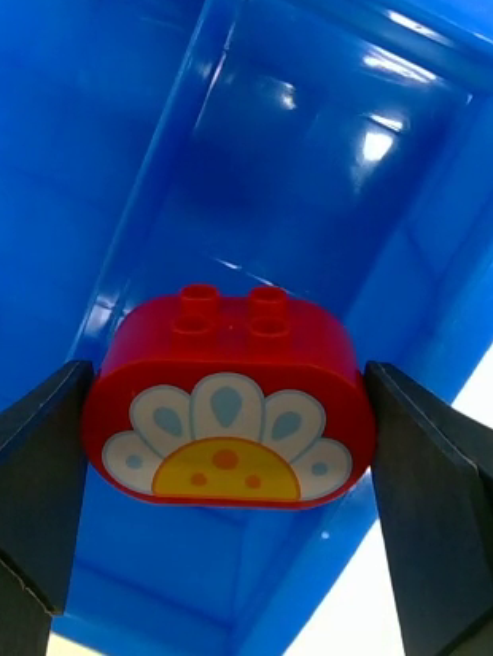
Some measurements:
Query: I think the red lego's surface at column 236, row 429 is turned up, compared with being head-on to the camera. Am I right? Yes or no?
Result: no
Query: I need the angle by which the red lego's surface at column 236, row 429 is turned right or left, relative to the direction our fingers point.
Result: 2 degrees left
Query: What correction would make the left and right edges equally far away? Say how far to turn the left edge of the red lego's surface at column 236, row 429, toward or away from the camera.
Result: turn it 2 degrees toward the camera
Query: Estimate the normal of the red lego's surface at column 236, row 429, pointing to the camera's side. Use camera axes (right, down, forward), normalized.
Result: x=-0.02, y=0.42, z=-0.91
